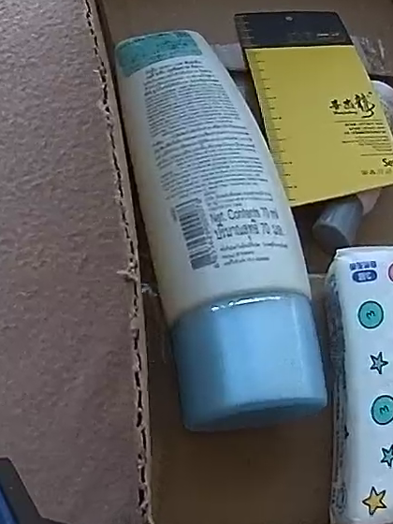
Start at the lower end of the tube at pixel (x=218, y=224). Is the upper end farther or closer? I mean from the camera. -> farther
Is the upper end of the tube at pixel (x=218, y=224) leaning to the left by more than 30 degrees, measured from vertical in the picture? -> no
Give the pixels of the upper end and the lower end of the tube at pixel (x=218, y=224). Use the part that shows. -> (x=152, y=30) and (x=253, y=427)
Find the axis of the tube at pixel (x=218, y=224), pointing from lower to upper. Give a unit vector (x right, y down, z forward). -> x=-0.18, y=-0.87, z=0.45
